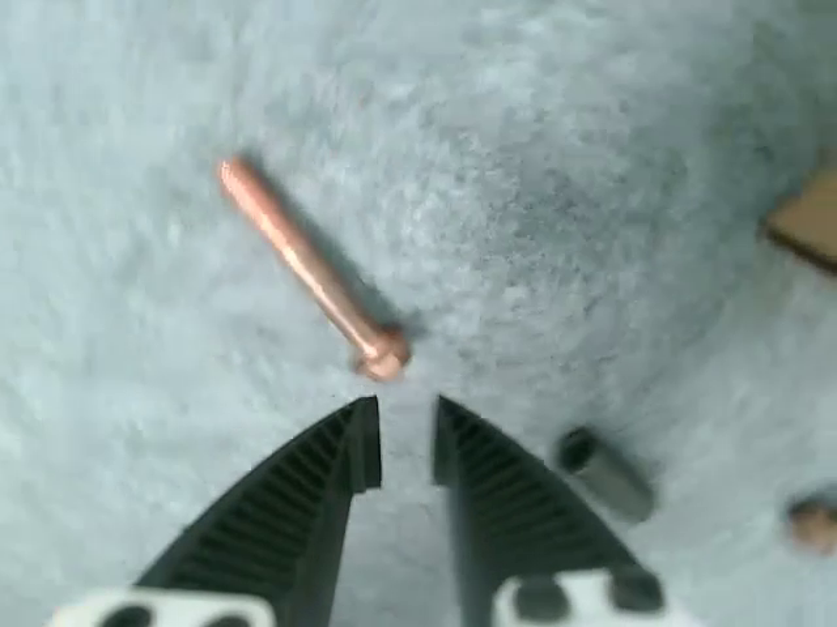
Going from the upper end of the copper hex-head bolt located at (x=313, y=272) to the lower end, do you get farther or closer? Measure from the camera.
Farther
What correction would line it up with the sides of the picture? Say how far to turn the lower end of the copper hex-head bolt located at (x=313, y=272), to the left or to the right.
Turn it 39° to the left
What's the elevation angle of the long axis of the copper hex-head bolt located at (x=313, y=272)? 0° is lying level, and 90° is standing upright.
3°
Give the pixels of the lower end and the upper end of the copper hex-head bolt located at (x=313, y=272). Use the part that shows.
(x=397, y=375) and (x=223, y=161)
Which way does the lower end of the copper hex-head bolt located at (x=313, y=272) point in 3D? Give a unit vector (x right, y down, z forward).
(0.57, 0.75, 0.32)
